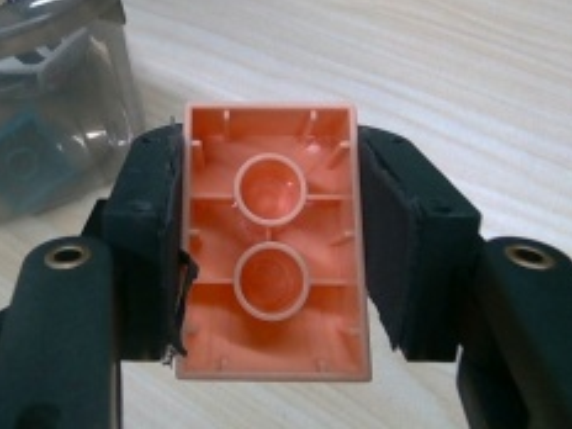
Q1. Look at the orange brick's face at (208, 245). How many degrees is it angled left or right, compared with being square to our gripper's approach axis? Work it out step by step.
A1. Normal (right, down, forward): (0.07, -0.28, -0.96)
Fingers: (-0.11, -0.45, 0.89)
Result: Left by 4 degrees

